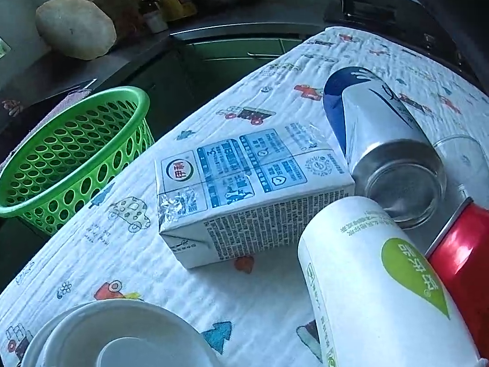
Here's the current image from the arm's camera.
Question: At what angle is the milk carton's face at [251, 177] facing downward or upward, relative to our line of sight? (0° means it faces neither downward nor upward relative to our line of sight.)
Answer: 47° upward.

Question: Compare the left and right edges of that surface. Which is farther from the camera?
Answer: The left edge.

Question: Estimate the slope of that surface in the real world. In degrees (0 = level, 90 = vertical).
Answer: 2°.

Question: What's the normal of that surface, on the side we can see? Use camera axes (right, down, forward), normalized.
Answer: (-0.20, -0.71, -0.68)

